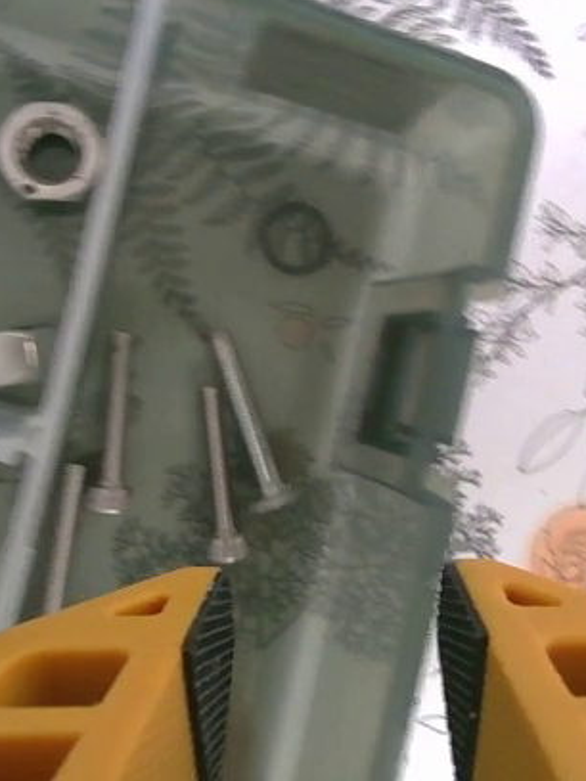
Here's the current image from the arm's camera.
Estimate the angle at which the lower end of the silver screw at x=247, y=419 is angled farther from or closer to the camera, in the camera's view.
farther from the camera by 6 degrees
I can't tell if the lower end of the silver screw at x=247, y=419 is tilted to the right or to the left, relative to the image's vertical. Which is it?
to the right
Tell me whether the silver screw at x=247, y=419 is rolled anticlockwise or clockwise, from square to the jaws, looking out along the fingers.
anticlockwise
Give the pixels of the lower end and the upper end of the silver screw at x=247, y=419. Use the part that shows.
x=279, y=508 and x=216, y=331
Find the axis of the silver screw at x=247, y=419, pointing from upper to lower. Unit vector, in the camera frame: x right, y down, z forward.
(0.33, 0.94, 0.09)
